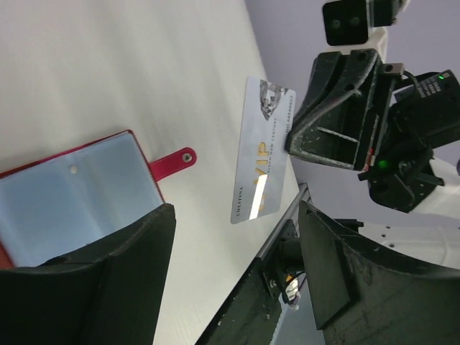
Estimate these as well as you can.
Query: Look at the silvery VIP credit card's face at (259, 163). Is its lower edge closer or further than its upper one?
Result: Further.
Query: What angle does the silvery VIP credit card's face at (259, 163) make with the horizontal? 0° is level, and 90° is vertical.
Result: 34°.
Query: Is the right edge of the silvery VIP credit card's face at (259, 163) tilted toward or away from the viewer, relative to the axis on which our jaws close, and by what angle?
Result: 38° away.
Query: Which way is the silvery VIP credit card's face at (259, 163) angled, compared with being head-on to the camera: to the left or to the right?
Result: Right.
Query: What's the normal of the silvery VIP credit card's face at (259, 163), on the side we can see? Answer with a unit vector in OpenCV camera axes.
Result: (0.59, 0.24, -0.77)
